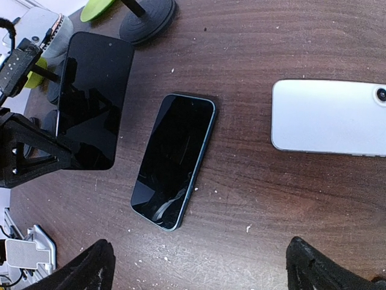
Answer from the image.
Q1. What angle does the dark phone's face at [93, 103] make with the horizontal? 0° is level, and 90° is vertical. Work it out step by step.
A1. Normal (right, down, forward): [0.55, 0.32, -0.77]
Up: [-0.42, -0.18, -0.89]
Result: 67°.

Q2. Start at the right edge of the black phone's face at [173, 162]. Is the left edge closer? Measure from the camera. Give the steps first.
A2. Normal (right, down, forward): [-0.43, -0.18, -0.88]
Result: No.

